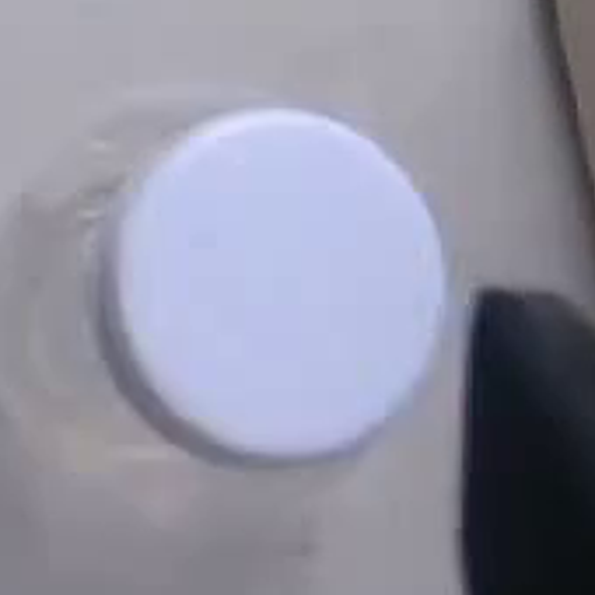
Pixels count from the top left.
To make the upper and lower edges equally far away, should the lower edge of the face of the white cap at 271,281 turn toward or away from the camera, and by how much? Turn it 8° away from the camera.
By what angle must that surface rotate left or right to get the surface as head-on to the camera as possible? Turn it 11° left.
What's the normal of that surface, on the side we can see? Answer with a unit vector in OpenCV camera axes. (0.20, -0.12, -0.97)
